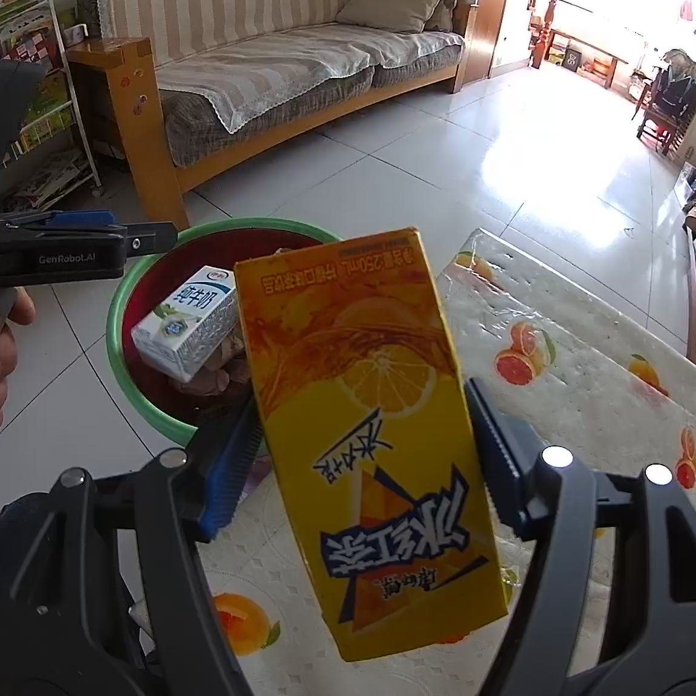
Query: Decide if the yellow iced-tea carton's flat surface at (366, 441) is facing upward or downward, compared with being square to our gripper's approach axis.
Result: Upward
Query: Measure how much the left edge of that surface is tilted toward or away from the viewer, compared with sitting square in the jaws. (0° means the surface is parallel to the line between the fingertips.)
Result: Toward the viewer by 1°
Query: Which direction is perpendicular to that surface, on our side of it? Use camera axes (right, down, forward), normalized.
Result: x=-0.03, y=-0.15, z=-0.99
